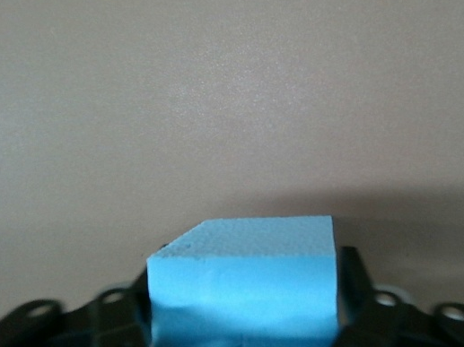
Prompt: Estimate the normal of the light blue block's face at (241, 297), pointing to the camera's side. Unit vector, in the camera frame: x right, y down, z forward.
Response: x=-0.22, y=0.02, z=-0.98

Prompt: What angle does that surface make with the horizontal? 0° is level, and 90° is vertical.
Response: 3°

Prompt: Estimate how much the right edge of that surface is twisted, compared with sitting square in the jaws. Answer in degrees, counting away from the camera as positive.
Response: -4

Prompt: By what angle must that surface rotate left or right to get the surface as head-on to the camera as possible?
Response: turn it right by 11°

